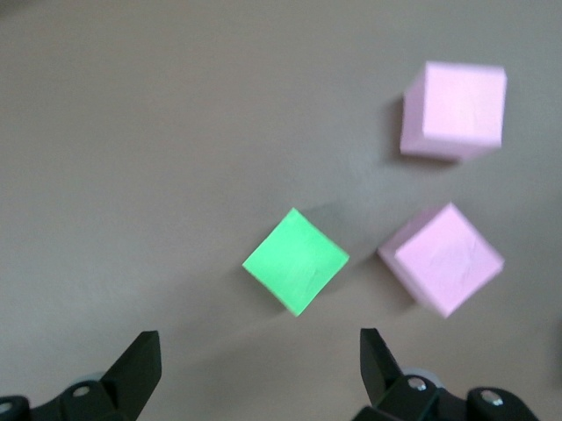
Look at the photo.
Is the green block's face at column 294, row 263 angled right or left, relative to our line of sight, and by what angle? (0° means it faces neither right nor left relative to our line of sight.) 0°
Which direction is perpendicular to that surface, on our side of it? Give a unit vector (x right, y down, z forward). x=-0.03, y=-0.07, z=-1.00
